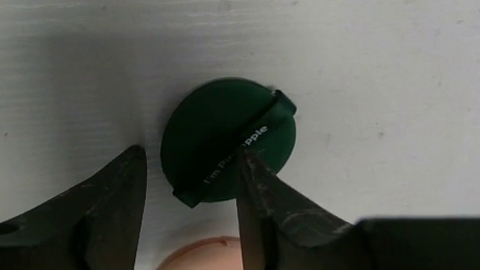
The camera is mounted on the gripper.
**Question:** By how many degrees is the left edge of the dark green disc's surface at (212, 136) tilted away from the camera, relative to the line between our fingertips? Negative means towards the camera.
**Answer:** -7

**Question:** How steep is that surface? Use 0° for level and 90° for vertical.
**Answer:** 8°.

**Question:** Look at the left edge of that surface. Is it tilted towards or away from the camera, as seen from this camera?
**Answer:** Towards.

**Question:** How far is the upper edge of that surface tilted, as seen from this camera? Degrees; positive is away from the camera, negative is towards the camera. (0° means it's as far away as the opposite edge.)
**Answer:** -28

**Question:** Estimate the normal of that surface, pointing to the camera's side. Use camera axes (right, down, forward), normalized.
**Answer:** (0.19, 0.46, -0.87)

